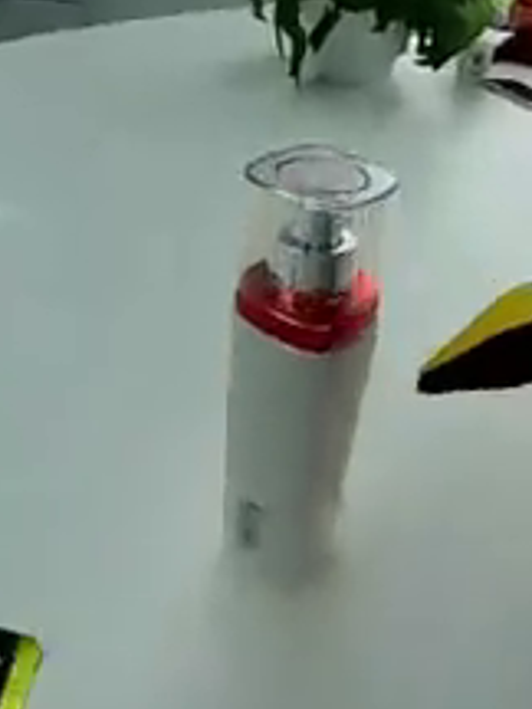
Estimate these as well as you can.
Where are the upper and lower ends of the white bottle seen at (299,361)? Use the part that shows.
(327,146) and (270,574)
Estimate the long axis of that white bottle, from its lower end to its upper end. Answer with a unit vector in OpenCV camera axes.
[0.09, -0.85, -0.51]
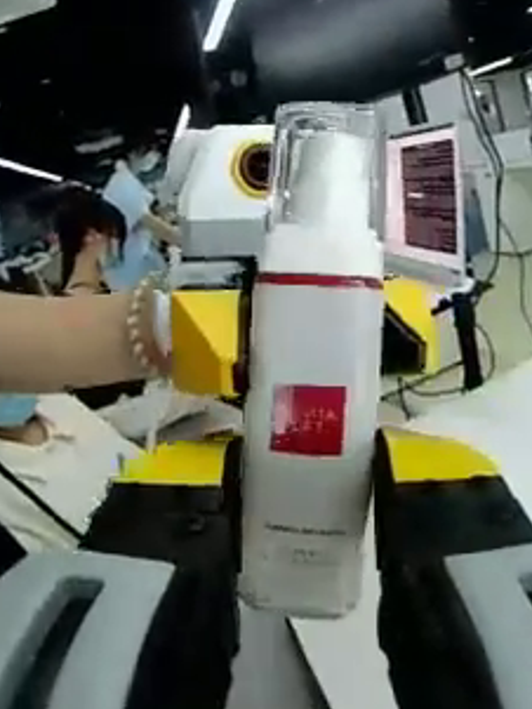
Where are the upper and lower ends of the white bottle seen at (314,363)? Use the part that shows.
(328,105) and (299,616)
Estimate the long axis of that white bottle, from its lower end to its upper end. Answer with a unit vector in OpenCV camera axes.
[0.07, -1.00, -0.03]
